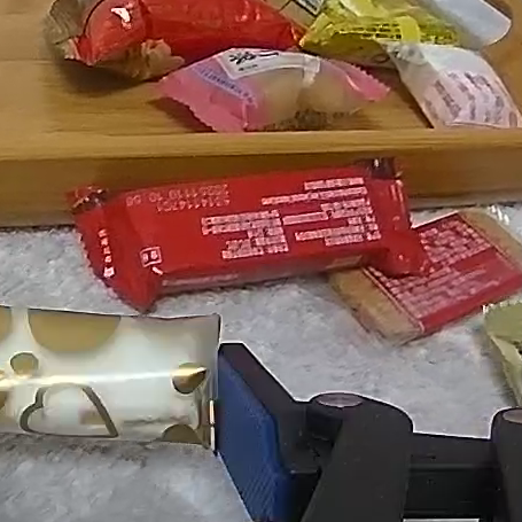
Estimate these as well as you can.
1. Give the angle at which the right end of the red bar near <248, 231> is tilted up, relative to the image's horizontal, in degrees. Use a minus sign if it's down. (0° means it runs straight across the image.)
8
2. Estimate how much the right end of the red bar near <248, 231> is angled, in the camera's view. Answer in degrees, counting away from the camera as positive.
18
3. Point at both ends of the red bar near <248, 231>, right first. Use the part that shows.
<418, 205> and <77, 255>
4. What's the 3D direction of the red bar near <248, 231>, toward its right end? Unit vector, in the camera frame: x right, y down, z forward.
(0.94, -0.14, 0.31)
